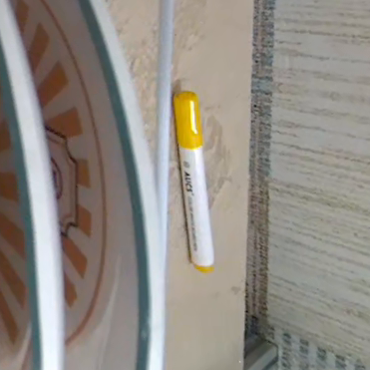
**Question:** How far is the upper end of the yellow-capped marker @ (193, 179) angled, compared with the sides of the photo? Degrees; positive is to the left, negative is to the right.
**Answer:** 6

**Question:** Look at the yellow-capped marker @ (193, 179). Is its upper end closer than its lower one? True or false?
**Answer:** True

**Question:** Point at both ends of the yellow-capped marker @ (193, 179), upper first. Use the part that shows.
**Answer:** (183, 91) and (203, 271)

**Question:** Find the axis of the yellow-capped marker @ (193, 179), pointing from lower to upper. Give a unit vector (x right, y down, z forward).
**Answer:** [-0.06, -0.84, -0.54]

